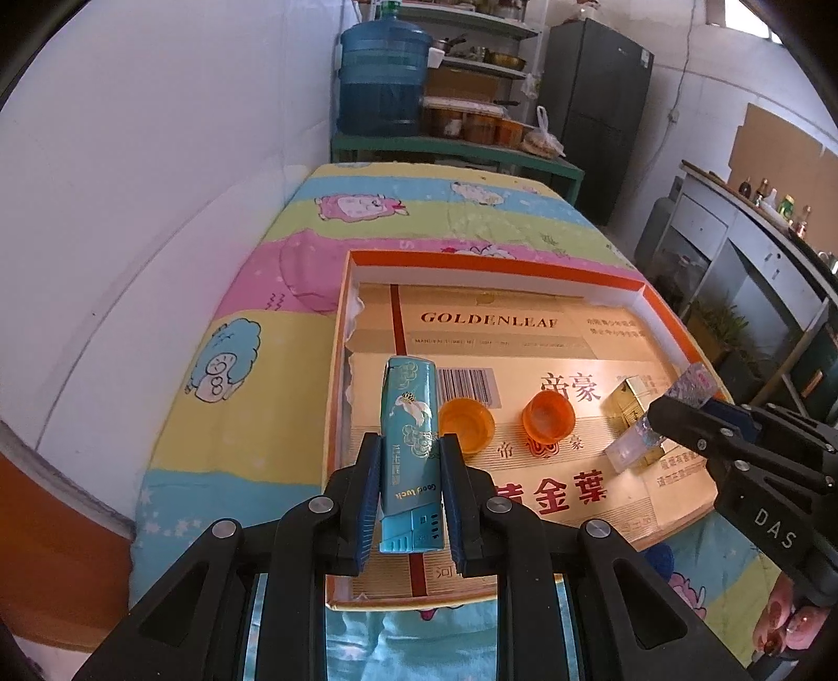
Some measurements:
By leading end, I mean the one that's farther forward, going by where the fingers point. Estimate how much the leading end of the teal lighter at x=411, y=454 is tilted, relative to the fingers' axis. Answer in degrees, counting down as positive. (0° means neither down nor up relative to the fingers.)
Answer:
-40
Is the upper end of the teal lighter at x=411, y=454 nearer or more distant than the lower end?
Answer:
more distant
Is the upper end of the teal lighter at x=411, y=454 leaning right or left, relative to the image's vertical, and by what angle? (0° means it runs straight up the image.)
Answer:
left by 1 deg
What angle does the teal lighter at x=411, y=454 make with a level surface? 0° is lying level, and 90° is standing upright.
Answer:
8 deg
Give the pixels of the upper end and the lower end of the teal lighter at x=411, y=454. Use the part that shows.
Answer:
x=409, y=355 and x=413, y=552
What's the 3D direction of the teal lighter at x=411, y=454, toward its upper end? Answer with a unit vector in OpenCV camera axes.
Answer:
[-0.03, -0.78, 0.62]
